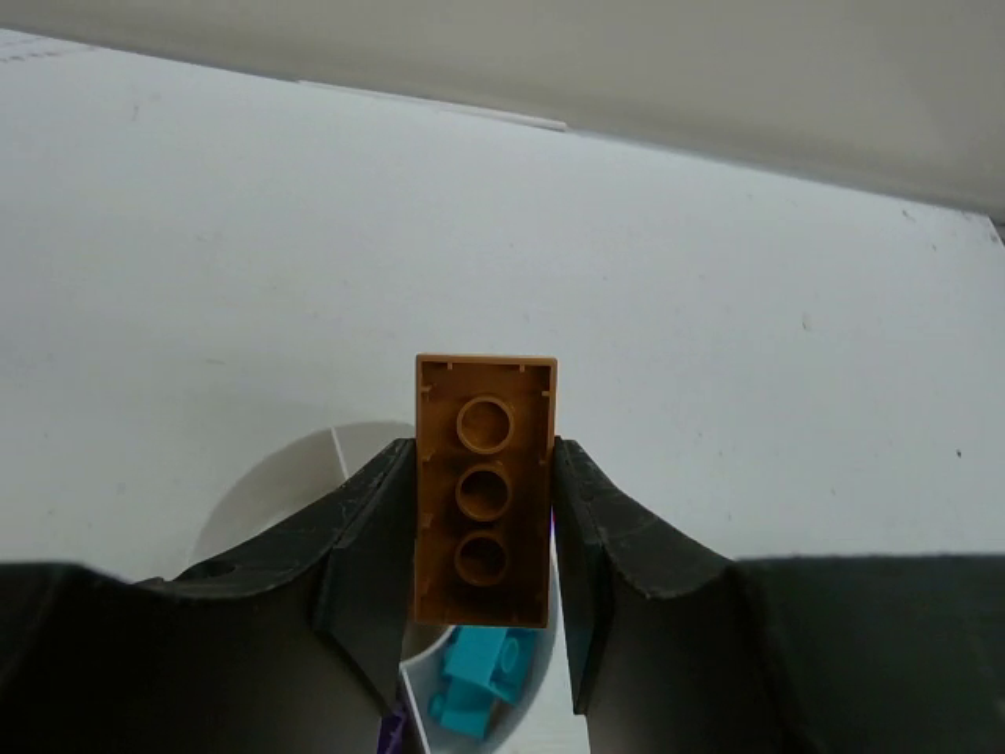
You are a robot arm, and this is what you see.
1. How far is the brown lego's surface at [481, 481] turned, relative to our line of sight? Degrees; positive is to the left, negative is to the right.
5
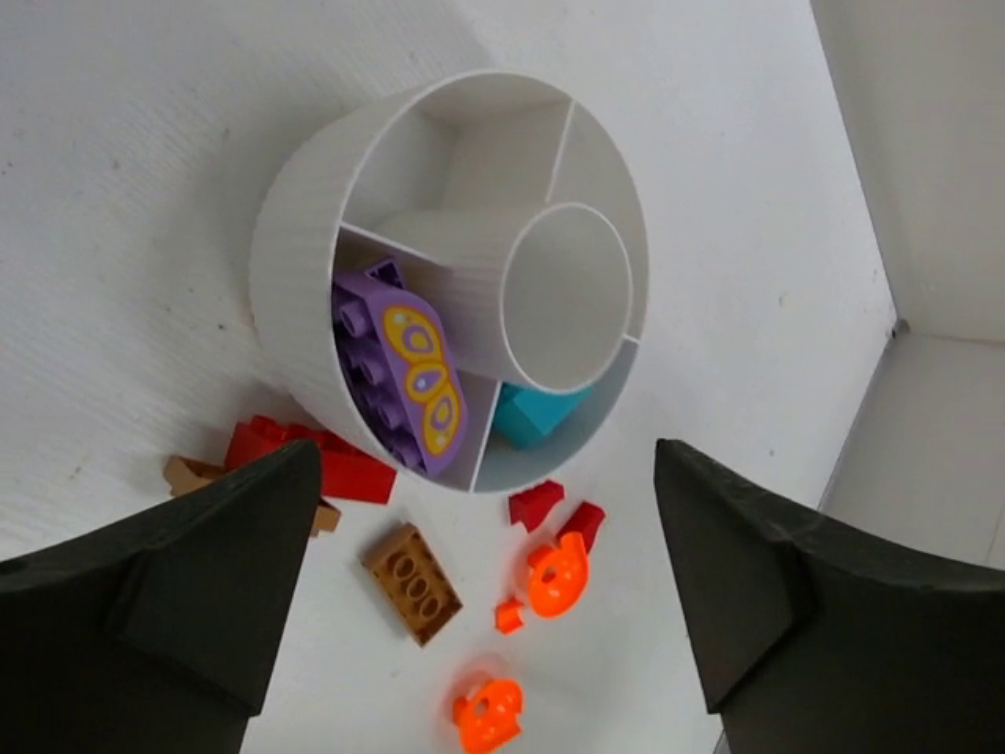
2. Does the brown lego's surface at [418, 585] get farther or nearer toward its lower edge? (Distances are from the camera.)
Farther
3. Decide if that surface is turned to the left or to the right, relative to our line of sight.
Right
